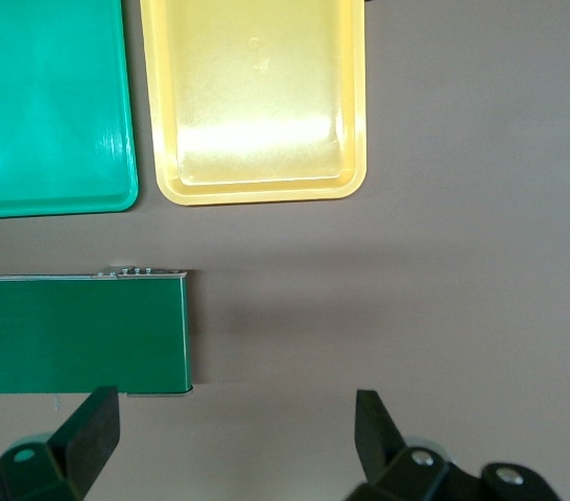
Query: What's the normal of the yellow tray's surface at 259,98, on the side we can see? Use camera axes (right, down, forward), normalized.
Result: x=0.02, y=0.17, z=-0.99
